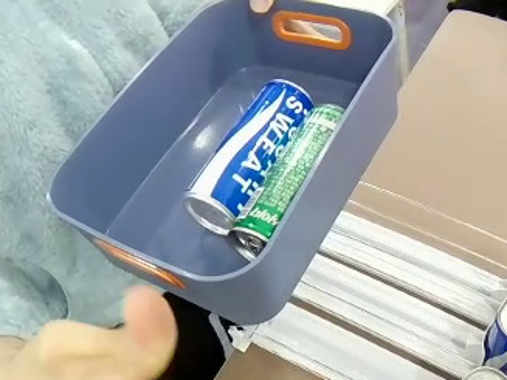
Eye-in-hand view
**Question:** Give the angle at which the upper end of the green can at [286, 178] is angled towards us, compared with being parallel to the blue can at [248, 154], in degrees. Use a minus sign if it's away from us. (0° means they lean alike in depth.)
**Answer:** -2

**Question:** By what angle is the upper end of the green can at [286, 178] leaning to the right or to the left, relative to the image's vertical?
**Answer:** 33° right.

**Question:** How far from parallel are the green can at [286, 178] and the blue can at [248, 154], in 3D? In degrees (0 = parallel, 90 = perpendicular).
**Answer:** 2°.

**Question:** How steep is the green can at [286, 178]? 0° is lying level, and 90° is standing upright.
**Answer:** 1°.

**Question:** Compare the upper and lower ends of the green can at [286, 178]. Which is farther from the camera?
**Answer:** Upper.

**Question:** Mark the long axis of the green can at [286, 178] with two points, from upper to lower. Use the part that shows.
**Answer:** [335, 103] and [238, 253]

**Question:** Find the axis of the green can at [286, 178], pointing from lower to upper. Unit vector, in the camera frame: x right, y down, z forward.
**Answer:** (0.49, -0.76, 0.43)

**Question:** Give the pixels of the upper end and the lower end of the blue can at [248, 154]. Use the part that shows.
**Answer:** [296, 84] and [201, 225]

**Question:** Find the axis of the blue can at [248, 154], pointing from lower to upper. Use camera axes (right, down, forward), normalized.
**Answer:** (0.49, -0.78, 0.40)

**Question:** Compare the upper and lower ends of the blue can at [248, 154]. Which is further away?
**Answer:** Upper.

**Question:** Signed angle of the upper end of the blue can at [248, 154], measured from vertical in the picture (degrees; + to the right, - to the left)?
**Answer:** 34

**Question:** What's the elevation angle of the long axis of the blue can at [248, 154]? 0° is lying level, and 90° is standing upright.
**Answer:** 3°.

